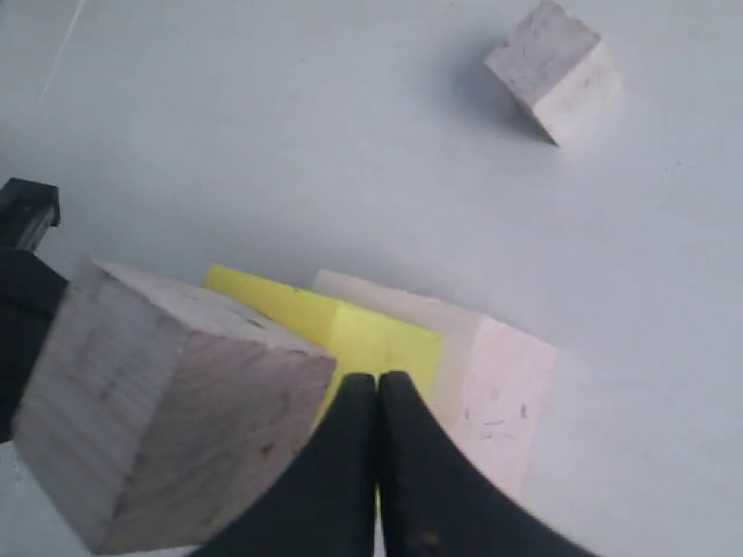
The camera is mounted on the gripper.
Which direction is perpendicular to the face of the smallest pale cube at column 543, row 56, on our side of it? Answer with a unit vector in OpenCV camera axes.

[-0.60, -0.19, -0.77]

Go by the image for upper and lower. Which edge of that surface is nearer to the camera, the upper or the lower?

lower

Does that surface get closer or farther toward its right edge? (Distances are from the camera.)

closer

